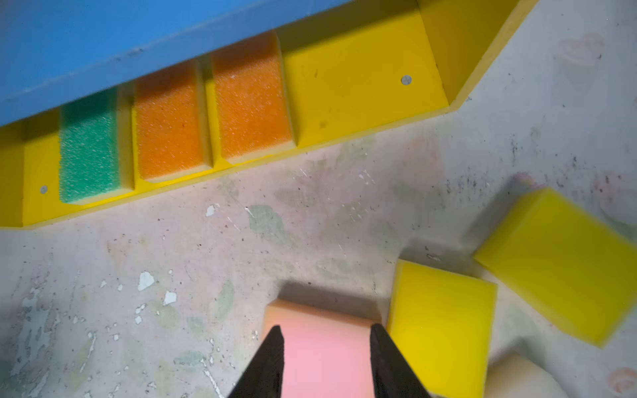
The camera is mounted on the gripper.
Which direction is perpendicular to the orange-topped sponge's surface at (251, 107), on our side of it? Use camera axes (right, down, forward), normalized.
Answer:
x=-0.17, y=-0.13, z=-0.98
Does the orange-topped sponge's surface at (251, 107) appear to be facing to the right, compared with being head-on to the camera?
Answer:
no
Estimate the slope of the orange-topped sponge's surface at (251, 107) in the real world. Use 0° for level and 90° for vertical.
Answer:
3°
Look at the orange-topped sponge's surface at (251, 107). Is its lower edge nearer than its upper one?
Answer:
yes
